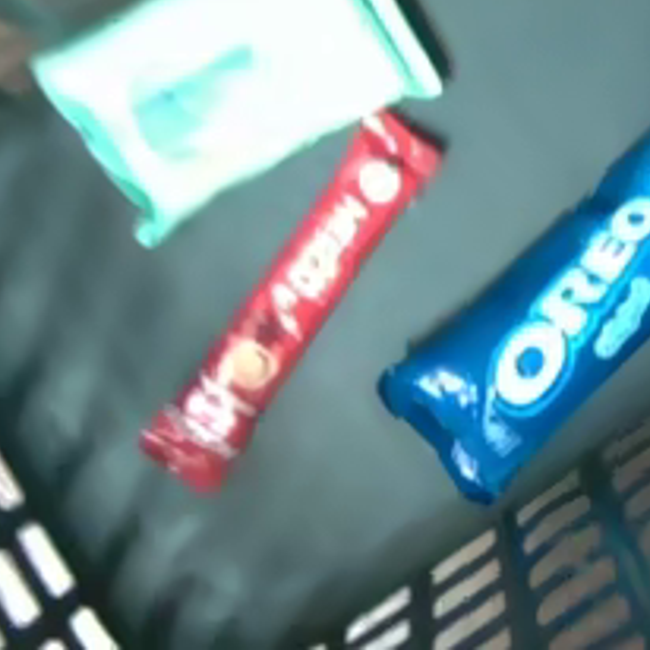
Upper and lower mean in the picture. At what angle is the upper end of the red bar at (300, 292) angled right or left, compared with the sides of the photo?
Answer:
34° right.
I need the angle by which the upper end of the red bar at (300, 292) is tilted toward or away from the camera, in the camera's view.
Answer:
13° toward the camera.
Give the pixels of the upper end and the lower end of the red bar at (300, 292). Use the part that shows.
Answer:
(413, 124) and (176, 476)
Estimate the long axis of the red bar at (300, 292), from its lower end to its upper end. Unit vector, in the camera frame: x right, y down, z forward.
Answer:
x=0.54, y=-0.81, z=-0.22
